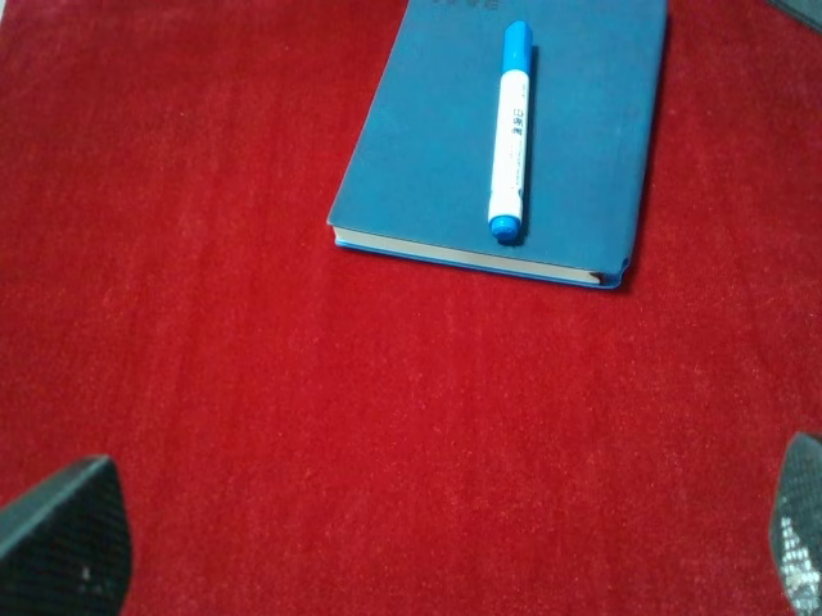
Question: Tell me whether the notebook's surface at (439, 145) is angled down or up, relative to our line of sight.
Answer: up

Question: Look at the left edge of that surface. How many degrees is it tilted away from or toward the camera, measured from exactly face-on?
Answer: away from the camera by 3°

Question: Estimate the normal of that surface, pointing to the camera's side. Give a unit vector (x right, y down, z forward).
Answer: [-0.07, -0.49, -0.87]

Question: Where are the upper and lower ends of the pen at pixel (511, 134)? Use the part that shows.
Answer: (519, 21) and (503, 240)

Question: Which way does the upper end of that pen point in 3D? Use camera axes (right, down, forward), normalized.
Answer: [0.12, -0.86, 0.49]

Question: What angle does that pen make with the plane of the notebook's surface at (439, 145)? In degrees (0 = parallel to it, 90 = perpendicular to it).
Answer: 1°

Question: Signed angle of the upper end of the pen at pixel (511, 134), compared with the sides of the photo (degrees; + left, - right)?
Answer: -4

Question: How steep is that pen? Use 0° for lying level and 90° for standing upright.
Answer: 0°

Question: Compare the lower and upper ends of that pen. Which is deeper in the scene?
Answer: the upper end

